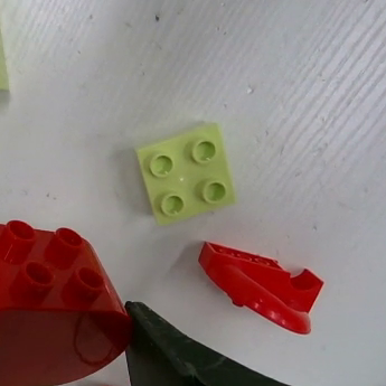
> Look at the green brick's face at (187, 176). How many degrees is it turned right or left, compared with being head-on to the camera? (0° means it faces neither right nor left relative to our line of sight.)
10 degrees right
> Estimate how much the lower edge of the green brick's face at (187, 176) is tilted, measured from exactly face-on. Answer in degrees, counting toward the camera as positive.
-7
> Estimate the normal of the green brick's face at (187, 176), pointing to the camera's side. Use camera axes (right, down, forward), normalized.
x=0.17, y=0.16, z=-0.97
